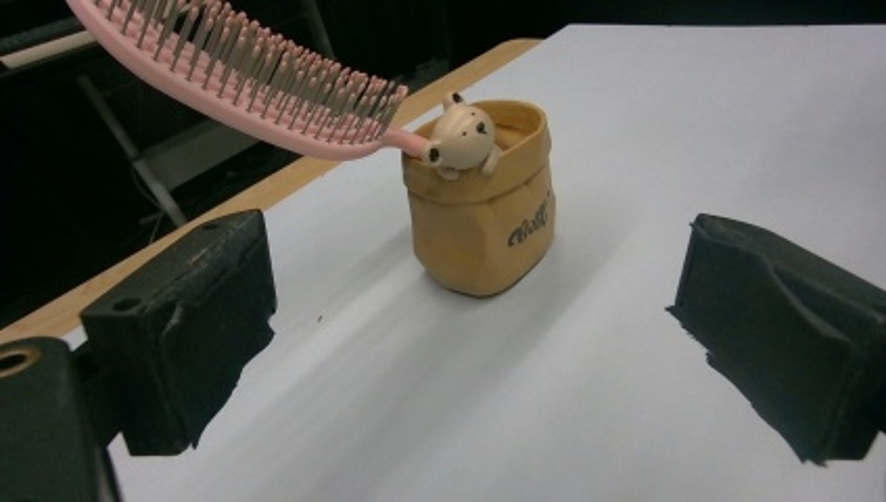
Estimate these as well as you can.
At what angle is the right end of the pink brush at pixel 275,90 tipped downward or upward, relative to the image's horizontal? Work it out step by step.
Ends: right 430,139; left 65,22
Result: 18 degrees downward.
